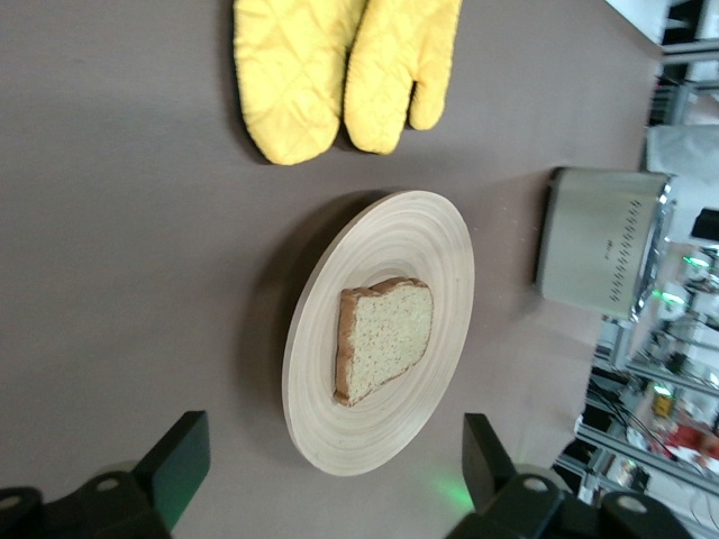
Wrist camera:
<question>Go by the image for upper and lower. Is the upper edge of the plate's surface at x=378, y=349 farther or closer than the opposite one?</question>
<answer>Closer</answer>
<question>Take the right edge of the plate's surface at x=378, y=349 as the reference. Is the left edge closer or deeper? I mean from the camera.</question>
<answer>Closer</answer>
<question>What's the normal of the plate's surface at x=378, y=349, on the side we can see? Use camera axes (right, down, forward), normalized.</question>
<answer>(0.75, 0.20, -0.63)</answer>
